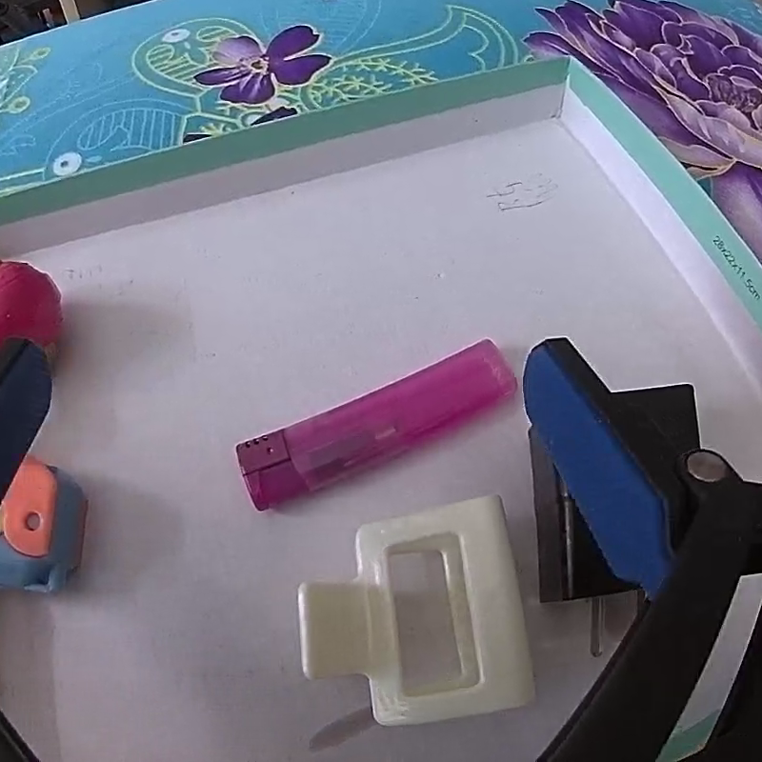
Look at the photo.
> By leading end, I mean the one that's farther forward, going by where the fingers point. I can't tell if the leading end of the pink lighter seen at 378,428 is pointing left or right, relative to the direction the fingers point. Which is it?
right
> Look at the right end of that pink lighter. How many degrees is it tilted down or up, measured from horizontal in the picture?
25° up
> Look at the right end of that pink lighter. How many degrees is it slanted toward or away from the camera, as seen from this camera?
10° away from the camera
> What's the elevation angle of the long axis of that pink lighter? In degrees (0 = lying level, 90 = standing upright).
1°
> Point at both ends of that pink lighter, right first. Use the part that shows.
507,361 and 244,485
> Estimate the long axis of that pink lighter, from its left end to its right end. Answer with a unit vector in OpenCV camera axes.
x=0.89, y=-0.42, z=0.20
